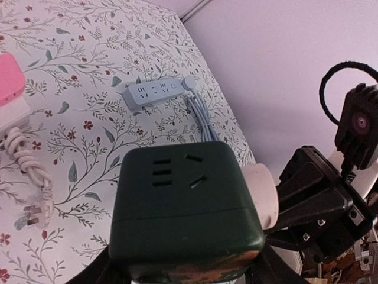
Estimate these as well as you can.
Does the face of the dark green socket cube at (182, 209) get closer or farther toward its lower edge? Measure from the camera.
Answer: Closer.
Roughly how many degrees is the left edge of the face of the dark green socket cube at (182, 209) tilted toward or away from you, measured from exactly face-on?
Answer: Away from me by 4°.
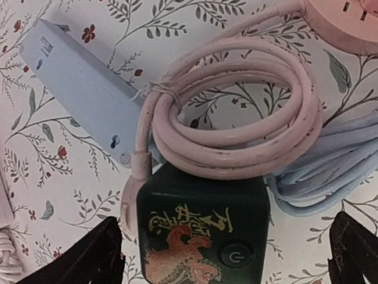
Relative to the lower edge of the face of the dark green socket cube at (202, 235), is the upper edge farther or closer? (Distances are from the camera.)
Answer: Closer.
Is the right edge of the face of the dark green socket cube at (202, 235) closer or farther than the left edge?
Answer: Closer.
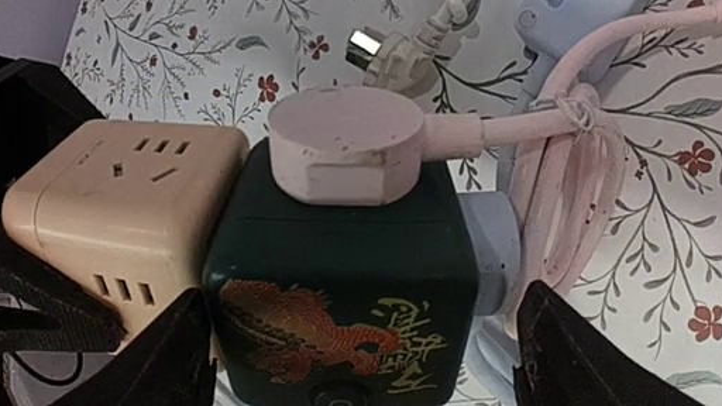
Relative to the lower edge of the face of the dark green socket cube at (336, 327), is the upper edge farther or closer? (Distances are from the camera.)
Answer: Closer.
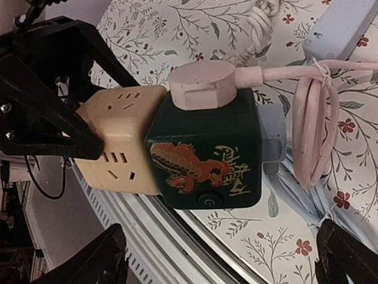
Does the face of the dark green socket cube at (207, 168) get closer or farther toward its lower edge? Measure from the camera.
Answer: Farther.
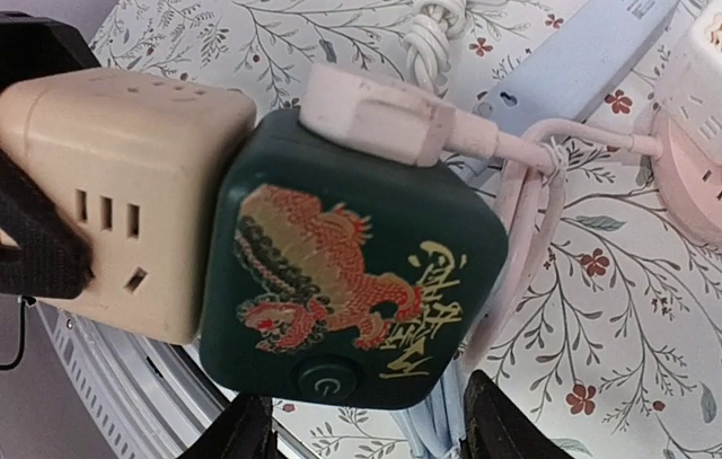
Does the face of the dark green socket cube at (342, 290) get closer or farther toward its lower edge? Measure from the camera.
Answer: Farther.
